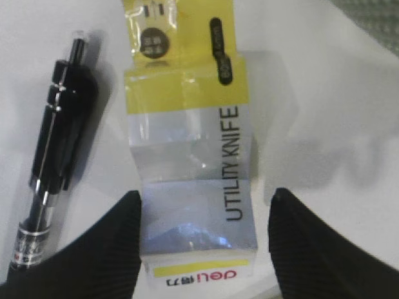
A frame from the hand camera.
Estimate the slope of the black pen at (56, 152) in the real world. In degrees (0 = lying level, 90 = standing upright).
0°
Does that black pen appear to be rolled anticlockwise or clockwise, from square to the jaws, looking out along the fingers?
Clockwise
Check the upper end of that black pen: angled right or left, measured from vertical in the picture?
Right
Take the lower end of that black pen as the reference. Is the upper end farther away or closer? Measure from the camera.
Closer
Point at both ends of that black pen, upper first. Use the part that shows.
(84, 39) and (24, 278)
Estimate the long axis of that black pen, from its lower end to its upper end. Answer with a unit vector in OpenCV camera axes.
(0.33, -0.90, -0.29)
